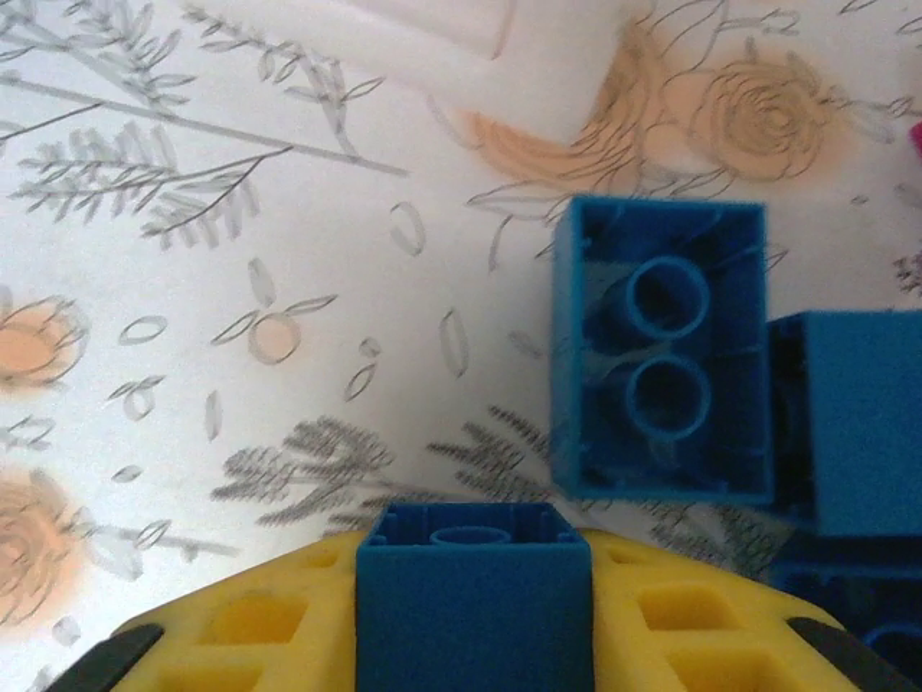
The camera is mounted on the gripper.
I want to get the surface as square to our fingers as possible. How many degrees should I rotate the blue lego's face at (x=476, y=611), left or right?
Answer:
0 degrees
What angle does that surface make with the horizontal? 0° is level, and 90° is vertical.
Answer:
3 degrees
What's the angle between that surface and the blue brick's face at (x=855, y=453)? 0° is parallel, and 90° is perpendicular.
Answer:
2 degrees
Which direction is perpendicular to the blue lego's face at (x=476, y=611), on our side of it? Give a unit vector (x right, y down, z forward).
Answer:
[-0.01, -0.15, -0.99]
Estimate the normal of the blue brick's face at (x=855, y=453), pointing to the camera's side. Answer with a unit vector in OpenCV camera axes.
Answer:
[0.00, -0.13, -0.99]
